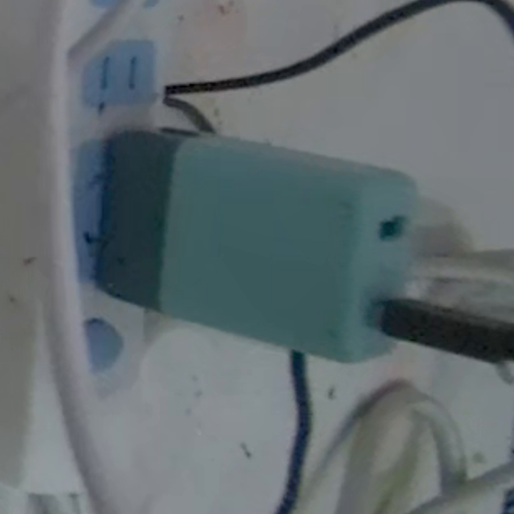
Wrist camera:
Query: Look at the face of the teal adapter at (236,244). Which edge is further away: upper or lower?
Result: the lower edge
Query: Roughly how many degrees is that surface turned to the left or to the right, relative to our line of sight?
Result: to the left by 21°
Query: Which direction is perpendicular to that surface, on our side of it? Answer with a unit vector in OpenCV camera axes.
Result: [-0.34, 0.14, -0.93]
